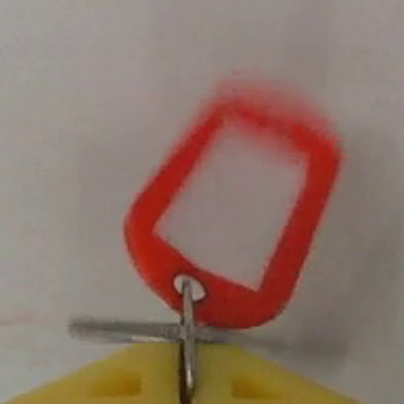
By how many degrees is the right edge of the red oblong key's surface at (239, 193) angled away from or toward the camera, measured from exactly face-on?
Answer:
0°
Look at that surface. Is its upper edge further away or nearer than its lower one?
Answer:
Nearer
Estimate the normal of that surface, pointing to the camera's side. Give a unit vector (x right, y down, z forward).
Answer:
[-0.04, 0.19, -0.98]
